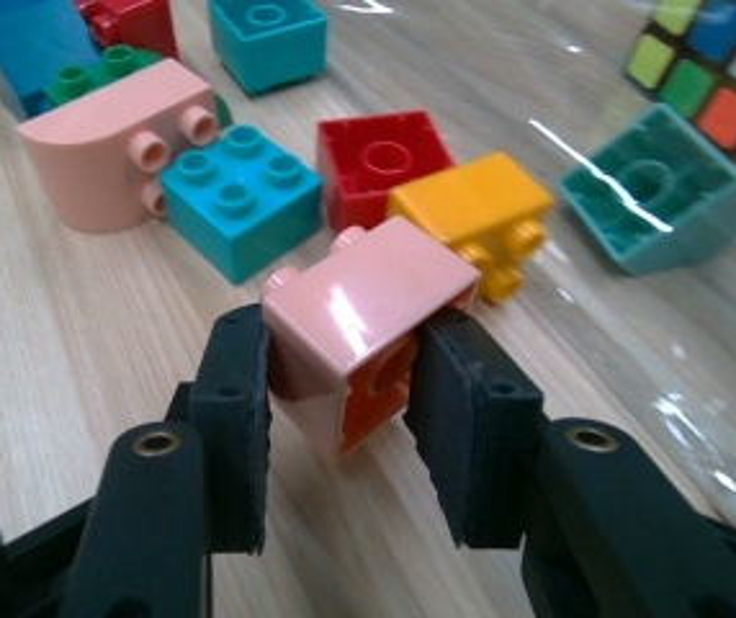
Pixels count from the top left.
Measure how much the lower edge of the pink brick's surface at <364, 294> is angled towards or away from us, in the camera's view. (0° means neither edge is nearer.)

towards us by 38°

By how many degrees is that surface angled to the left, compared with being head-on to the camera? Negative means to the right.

-5

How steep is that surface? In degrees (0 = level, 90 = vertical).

2°

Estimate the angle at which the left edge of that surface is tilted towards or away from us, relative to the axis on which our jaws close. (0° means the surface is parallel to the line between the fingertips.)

away from us by 2°

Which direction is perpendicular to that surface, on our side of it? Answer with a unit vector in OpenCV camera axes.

[0.07, -0.60, -0.80]

